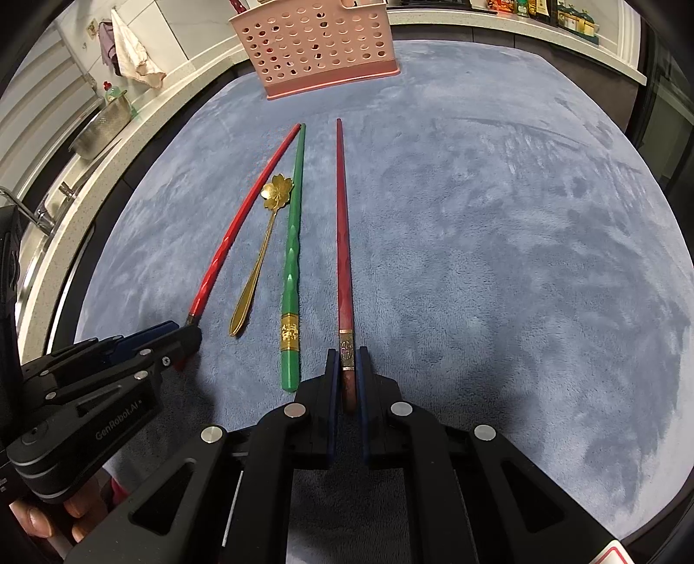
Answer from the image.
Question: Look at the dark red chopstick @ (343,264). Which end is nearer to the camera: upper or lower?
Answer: the lower end

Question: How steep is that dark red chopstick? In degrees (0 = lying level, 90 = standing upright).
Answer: 1 deg

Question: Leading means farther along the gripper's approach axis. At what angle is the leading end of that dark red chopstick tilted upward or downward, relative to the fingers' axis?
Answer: 49 deg upward

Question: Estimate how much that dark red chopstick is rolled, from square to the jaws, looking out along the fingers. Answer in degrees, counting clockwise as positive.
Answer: -3

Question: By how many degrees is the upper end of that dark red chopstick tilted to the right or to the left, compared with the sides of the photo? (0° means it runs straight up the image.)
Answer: 2 deg to the left

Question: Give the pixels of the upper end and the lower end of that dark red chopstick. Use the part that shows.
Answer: (338,119) and (349,411)

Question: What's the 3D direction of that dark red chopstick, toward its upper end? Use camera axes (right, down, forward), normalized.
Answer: [-0.04, -0.88, 0.48]

